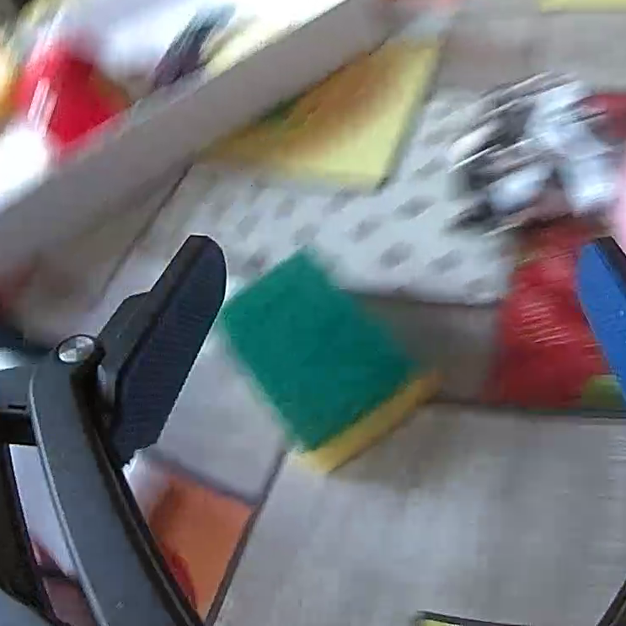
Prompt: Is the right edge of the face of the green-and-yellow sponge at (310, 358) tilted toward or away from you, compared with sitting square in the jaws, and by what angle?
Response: toward by 7 degrees

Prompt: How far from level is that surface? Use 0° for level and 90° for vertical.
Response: 3 degrees

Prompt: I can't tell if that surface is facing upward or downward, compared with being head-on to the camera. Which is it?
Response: up

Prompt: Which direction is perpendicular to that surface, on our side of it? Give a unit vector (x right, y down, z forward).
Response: [-0.25, -0.47, -0.85]

